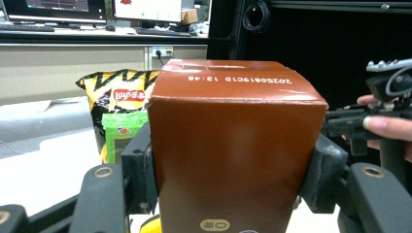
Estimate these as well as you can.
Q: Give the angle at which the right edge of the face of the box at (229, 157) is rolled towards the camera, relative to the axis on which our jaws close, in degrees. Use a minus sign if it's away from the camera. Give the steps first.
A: Normal (right, down, forward): x=0.03, y=0.46, z=-0.89
Line between the fingertips: x=1.00, y=0.00, z=0.00
Result: -2
